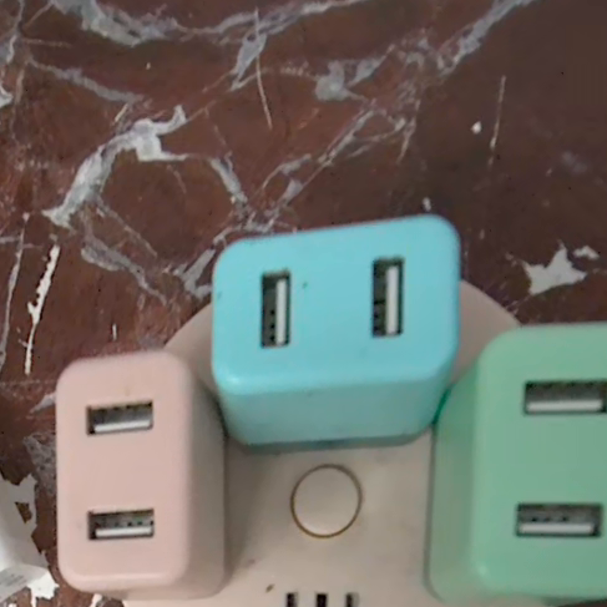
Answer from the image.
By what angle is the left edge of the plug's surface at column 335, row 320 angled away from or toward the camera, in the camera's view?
Away by 1°

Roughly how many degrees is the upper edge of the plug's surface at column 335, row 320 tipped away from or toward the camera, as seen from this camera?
Away by 19°

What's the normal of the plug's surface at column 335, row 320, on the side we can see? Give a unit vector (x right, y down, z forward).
x=-0.05, y=-0.35, z=-0.94

